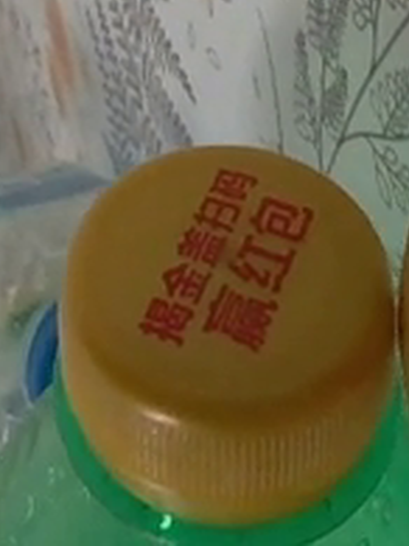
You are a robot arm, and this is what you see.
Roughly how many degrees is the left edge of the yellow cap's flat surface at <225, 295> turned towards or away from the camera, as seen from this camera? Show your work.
Normal (right, down, forward): (-0.01, -0.47, -0.88)
Result: 0 degrees
